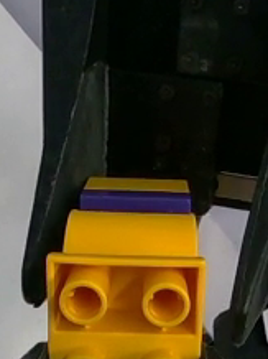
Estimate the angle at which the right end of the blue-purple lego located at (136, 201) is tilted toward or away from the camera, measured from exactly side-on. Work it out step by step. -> Ends: right (191, 204); left (81, 199)
Axis, left to right (right, down, forward): (1.00, 0.04, -0.06)
Result: Toward by 3 degrees.
